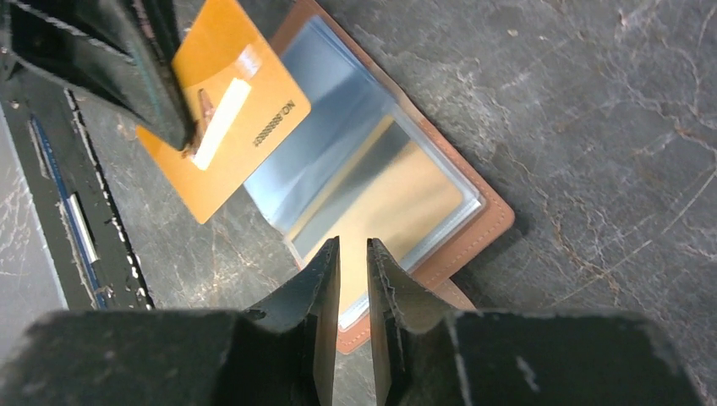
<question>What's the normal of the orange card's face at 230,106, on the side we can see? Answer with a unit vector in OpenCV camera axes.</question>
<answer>x=-0.44, y=0.27, z=-0.85</answer>
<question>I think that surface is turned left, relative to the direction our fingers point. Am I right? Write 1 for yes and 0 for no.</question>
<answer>1</answer>
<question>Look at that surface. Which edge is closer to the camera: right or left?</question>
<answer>Right.</answer>
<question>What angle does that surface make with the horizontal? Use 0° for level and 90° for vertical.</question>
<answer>14°.</answer>
